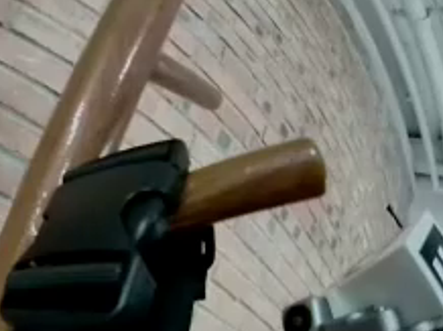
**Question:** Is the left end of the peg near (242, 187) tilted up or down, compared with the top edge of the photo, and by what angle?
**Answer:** 18° down

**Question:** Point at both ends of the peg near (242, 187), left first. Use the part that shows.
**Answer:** (167, 214) and (324, 162)

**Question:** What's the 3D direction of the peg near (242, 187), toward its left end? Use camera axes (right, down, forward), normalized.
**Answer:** [-0.93, 0.36, 0.02]

